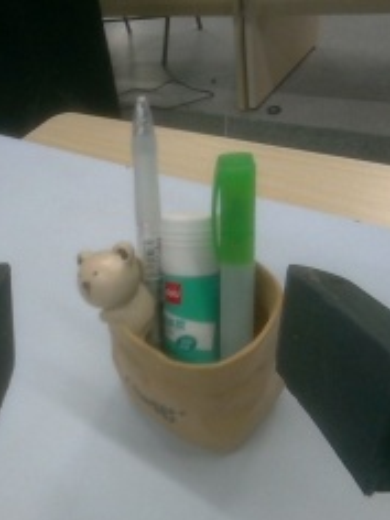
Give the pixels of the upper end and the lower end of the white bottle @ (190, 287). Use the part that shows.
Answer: (187, 214) and (192, 362)
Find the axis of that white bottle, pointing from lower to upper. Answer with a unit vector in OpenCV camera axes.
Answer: x=-0.03, y=-0.97, z=-0.23
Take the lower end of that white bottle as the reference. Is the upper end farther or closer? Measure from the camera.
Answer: Closer.
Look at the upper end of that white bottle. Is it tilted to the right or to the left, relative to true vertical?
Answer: Right.
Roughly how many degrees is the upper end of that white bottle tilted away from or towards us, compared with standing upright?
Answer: 30 deg away.
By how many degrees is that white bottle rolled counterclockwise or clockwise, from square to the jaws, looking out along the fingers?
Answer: 5 deg CCW.
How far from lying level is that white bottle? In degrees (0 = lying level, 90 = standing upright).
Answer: 59 deg.
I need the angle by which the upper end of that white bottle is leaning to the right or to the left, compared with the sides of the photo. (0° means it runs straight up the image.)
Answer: 2 deg left.
